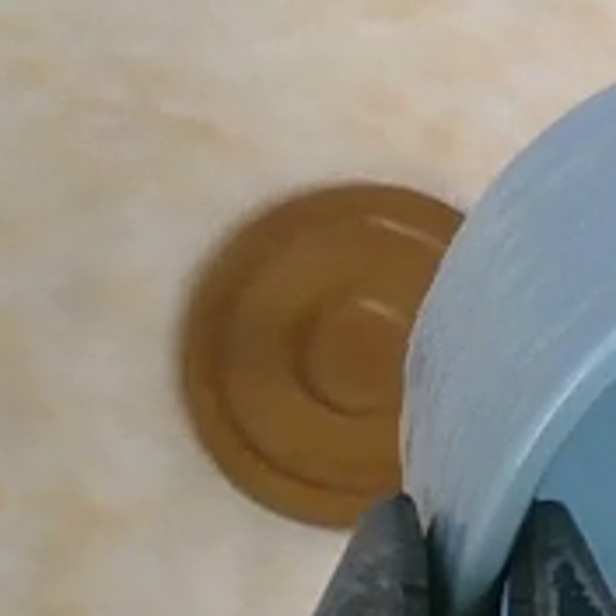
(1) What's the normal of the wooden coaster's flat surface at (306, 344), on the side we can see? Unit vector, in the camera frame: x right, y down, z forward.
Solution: (-0.02, -0.34, -0.94)
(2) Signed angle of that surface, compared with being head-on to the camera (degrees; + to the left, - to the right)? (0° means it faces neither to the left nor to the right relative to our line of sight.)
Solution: 1
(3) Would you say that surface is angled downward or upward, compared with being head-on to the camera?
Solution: Upward
